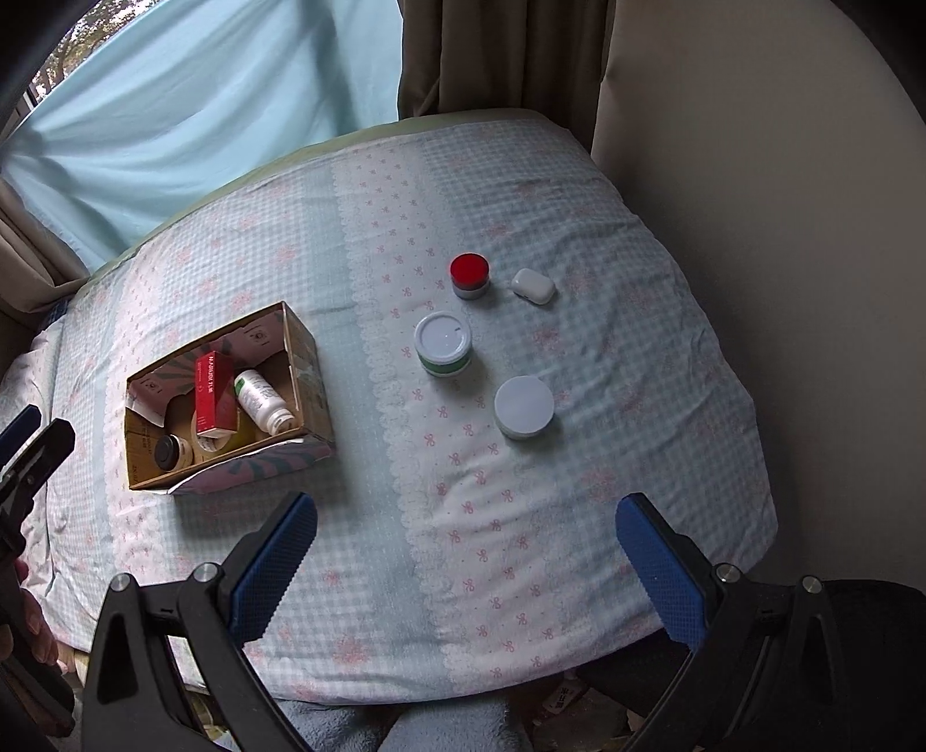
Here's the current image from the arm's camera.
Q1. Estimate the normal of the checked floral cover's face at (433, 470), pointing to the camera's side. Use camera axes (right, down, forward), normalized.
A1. [-0.03, -0.35, -0.94]

